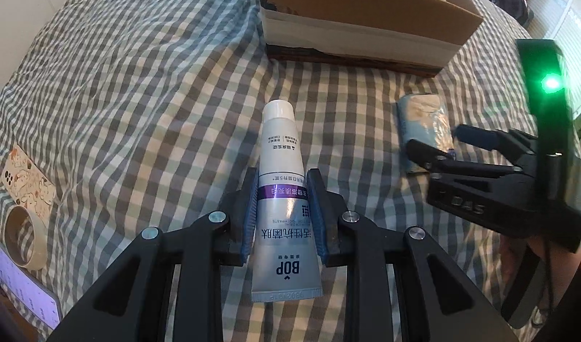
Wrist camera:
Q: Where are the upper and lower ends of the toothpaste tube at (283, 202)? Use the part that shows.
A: (279, 100) and (287, 301)
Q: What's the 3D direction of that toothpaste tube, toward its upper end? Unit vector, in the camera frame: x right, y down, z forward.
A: (-0.06, -0.89, 0.46)
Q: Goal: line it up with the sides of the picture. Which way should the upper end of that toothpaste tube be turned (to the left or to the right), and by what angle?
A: turn it right by 2°
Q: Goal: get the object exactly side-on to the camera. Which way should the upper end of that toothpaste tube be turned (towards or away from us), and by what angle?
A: turn it towards us by 24°
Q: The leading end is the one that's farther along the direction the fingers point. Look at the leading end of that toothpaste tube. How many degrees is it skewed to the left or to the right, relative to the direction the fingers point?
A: left by 2°
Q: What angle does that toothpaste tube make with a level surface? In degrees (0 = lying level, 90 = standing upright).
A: 11°
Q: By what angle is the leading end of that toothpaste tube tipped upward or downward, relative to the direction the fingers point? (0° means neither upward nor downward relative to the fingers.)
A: up by 34°
